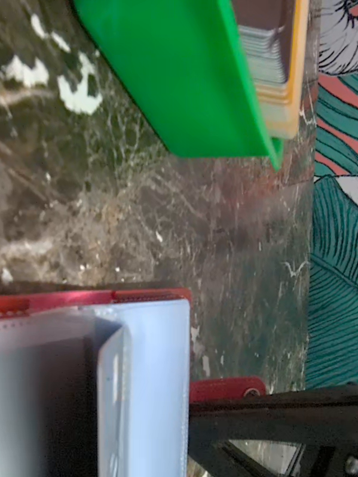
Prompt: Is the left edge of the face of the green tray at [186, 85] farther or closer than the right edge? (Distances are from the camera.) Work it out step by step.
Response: Normal (right, down, forward): [-0.28, 0.92, -0.26]
Result: Farther

